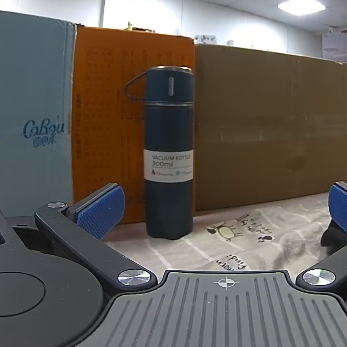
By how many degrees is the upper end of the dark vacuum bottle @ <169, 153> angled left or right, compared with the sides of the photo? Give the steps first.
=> Ends: upper <171, 66>; lower <171, 240>
Result: 0°
